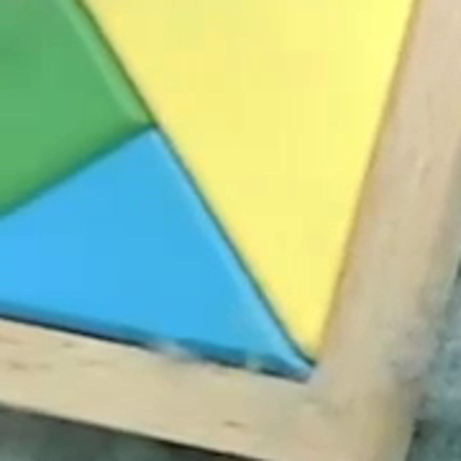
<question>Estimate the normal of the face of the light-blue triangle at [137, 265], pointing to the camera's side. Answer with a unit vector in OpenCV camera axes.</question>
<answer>(-0.40, -0.28, -0.87)</answer>
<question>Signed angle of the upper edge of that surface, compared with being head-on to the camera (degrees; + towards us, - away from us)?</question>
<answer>-16</answer>
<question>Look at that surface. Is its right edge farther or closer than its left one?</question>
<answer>Closer.</answer>
